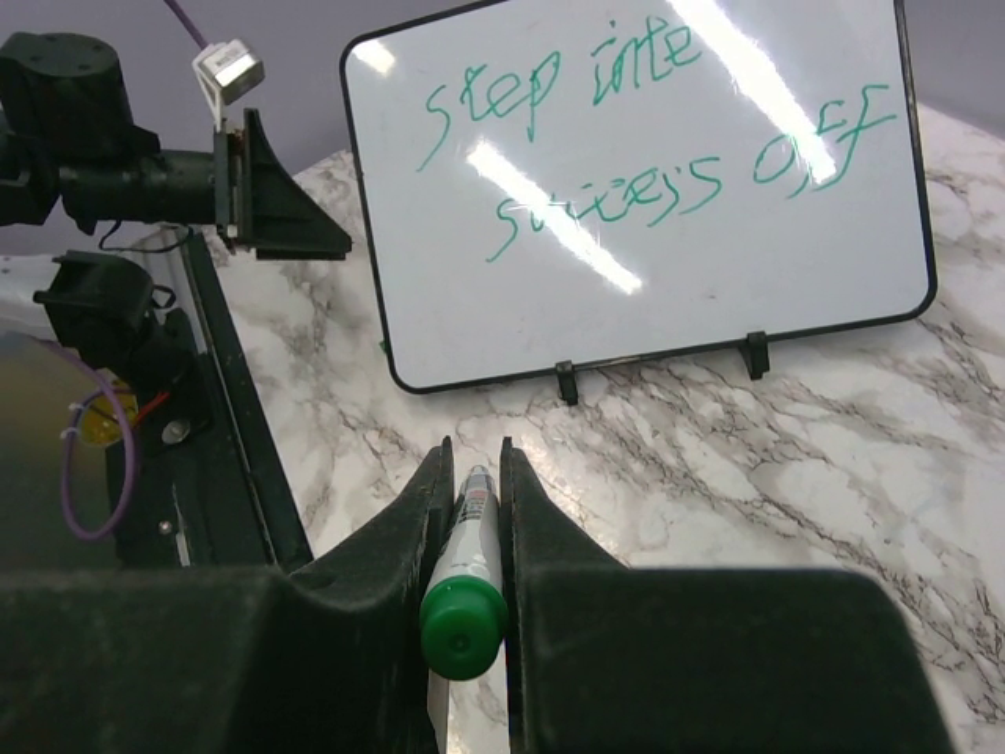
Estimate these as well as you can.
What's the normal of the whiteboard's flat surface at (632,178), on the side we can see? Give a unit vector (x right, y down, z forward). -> x=-0.26, y=0.09, z=-0.96
